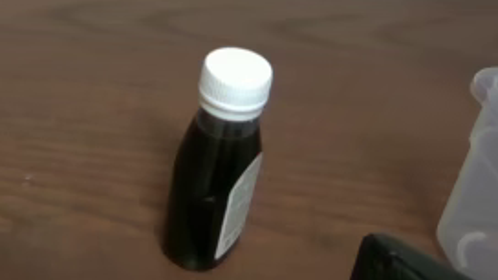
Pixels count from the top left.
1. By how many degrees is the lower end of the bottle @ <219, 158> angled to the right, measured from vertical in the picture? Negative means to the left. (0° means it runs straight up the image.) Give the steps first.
Ends: lower <196, 271>; upper <240, 49>
Result: -11
